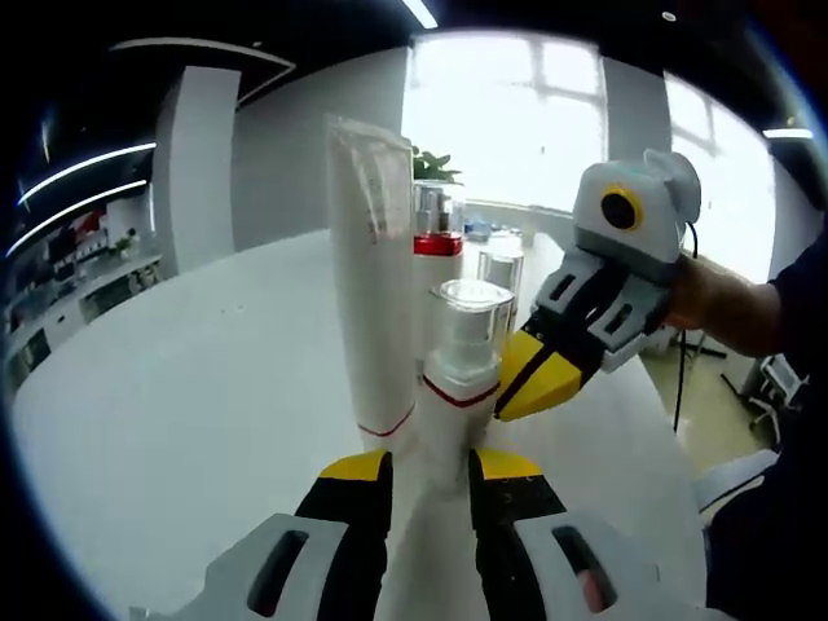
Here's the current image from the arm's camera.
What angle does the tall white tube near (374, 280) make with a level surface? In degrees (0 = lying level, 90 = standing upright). 87 degrees
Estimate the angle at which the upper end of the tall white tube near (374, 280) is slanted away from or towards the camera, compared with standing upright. 3 degrees away
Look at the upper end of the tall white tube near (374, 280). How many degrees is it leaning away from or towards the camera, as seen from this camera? 21 degrees towards
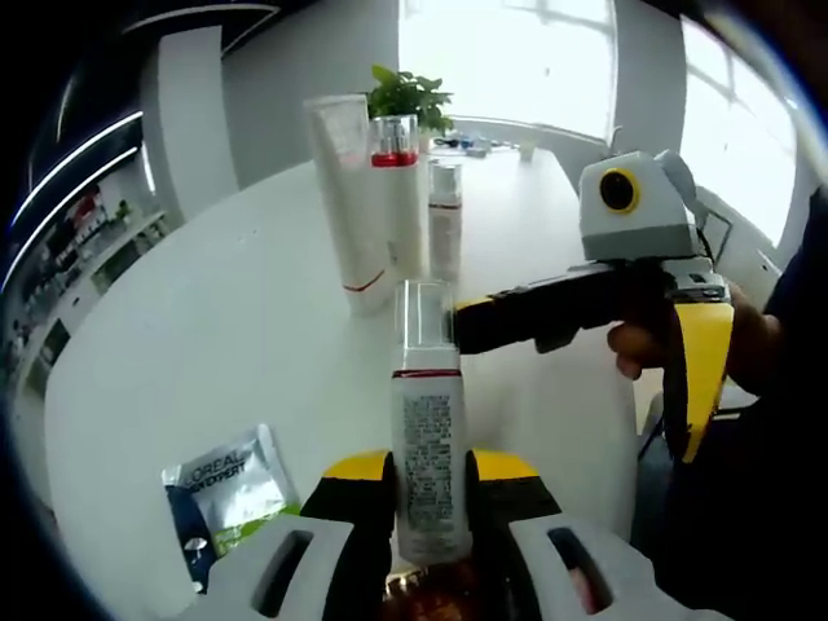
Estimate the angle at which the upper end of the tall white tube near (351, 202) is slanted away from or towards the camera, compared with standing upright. 1 degree towards
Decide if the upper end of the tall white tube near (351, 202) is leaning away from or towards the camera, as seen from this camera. towards
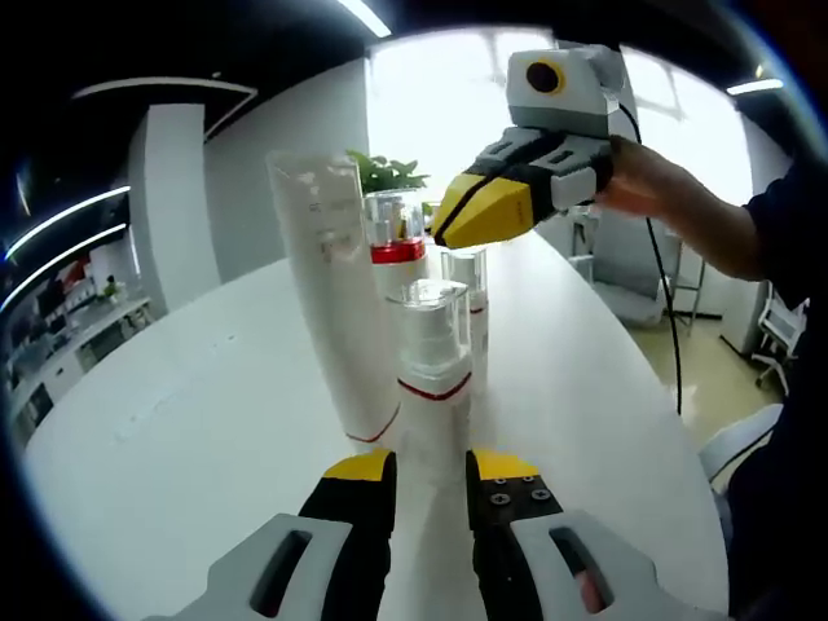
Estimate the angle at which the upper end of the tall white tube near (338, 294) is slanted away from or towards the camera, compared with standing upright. 4 degrees away
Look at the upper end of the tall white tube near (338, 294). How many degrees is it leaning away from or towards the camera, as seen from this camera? 17 degrees towards
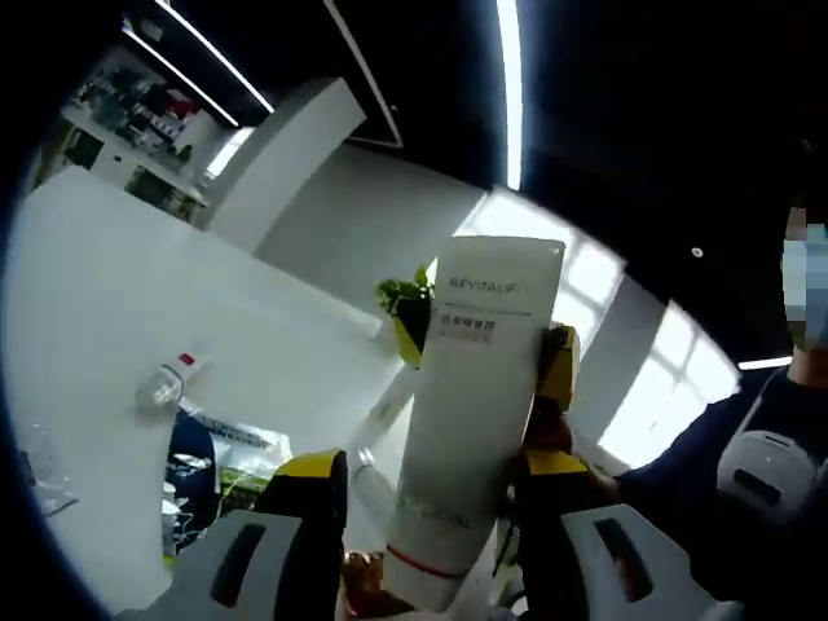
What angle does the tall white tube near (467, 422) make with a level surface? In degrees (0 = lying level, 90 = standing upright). 67 degrees
